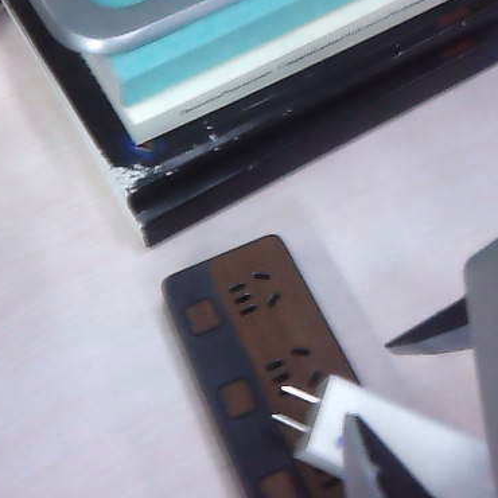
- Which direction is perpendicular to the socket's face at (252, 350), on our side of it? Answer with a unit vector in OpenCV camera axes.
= x=0.06, y=-0.37, z=-0.93
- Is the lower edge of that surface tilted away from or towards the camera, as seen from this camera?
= Towards the camera
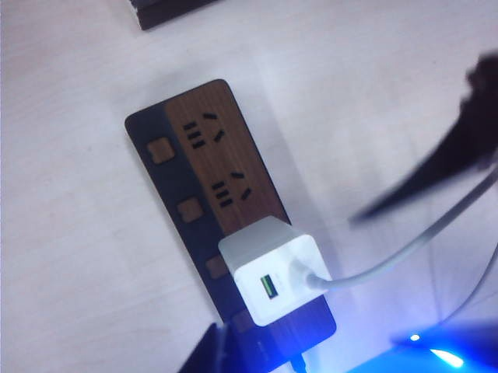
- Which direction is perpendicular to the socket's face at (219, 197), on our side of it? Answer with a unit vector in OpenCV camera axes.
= x=0.18, y=0.07, z=-0.98
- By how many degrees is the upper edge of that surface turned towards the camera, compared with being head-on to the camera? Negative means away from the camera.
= 6
